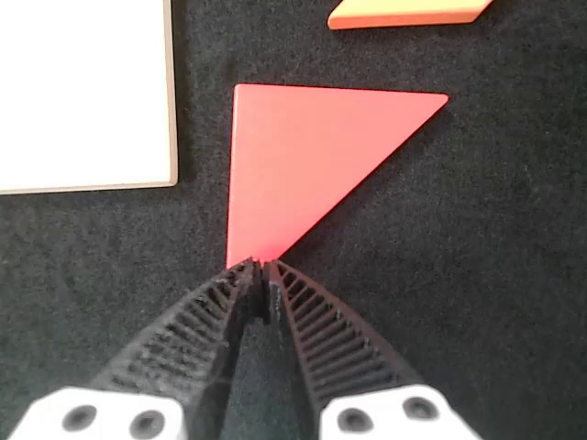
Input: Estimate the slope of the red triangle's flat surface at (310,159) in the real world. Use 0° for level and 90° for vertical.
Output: 1 degree
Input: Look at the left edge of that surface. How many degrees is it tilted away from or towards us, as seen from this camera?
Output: Towards us by 2 degrees
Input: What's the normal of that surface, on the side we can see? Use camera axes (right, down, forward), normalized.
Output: (0.00, -0.02, -1.00)
